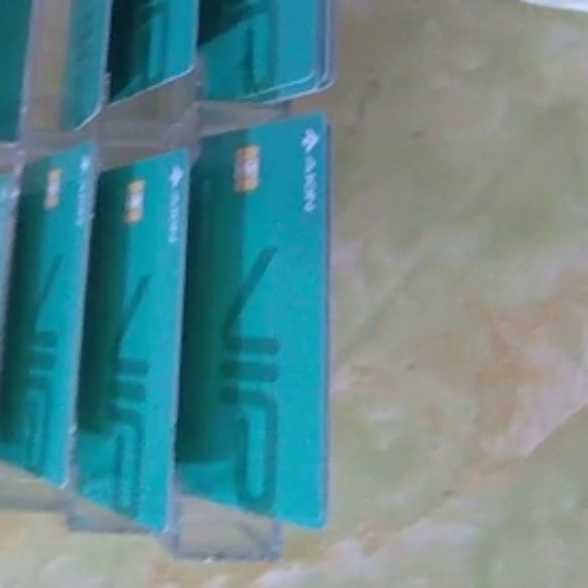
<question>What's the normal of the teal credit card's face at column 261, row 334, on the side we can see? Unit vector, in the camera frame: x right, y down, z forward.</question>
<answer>[-0.73, -0.06, -0.68]</answer>
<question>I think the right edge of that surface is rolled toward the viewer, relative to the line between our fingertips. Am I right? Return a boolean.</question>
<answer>True</answer>
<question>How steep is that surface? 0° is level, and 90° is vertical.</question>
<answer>56°.</answer>
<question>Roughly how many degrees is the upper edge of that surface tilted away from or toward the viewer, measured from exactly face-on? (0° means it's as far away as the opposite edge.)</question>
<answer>Away from the viewer by 3°.</answer>
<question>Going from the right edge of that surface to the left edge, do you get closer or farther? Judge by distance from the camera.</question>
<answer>Farther.</answer>
